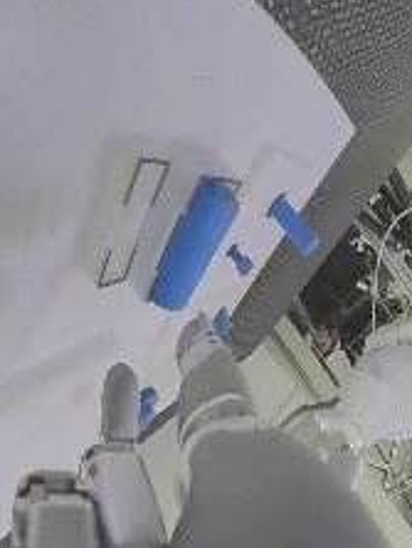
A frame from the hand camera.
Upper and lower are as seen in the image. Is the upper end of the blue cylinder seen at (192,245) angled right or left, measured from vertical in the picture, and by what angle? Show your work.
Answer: Ends: upper (225,185); lower (160,305)
Result: Right by 29 deg
